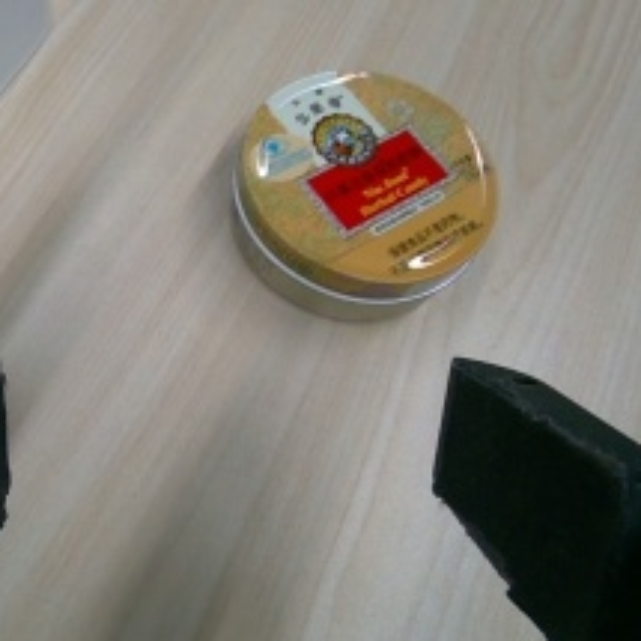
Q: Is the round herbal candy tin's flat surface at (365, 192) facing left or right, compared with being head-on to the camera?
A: Right
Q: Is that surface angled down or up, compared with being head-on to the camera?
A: Up
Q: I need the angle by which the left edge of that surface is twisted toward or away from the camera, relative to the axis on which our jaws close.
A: 4 degrees toward
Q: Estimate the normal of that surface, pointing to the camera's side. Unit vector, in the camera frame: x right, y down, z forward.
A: [0.27, -0.43, -0.86]
